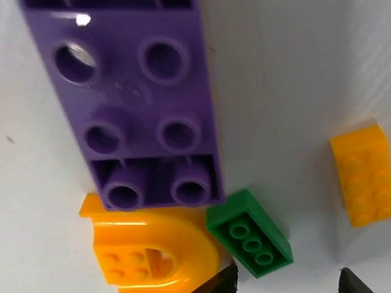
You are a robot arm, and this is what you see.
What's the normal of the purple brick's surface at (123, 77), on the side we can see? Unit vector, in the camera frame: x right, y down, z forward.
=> (-0.10, 0.51, -0.86)
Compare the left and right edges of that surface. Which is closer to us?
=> the right edge
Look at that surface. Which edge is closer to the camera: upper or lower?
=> the upper edge
